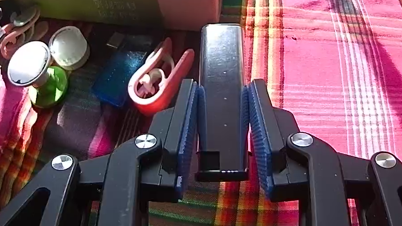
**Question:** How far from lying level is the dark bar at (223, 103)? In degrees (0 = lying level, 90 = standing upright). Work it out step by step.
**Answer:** Ends: lower (225, 181); upper (221, 24)
Axis, upper to lower (right, down, forward): (-0.02, 0.94, -0.34)
Up: (-0.08, -0.39, -0.92)
Result: 3°

